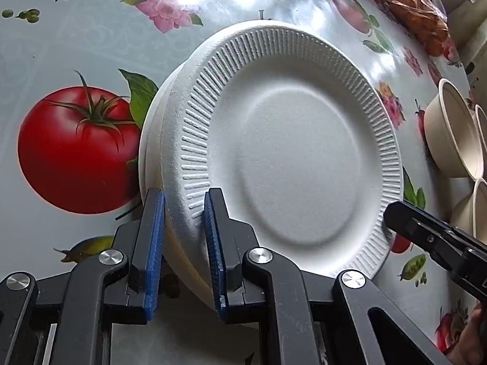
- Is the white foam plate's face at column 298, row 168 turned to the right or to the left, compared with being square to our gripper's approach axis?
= right
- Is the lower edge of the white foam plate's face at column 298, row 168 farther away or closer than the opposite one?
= closer
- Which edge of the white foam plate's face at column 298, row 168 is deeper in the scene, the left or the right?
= the right edge
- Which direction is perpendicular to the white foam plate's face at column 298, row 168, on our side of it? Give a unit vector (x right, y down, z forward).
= [0.53, -0.17, -0.83]
